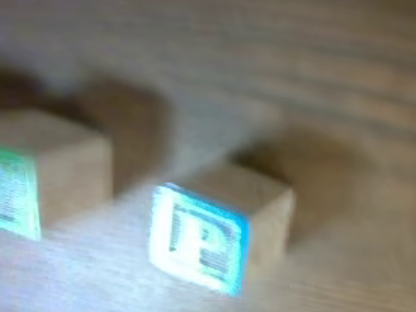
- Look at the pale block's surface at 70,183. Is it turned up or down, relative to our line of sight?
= Down.
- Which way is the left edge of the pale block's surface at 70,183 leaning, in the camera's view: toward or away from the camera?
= Toward the camera.
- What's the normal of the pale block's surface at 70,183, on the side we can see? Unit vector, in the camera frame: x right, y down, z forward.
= [0.82, 0.27, -0.51]
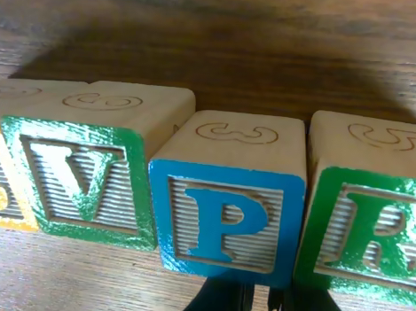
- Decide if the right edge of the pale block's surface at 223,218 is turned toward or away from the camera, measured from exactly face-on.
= Toward the camera.
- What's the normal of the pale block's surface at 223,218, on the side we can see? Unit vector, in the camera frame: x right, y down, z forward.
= [-0.24, 0.43, -0.87]
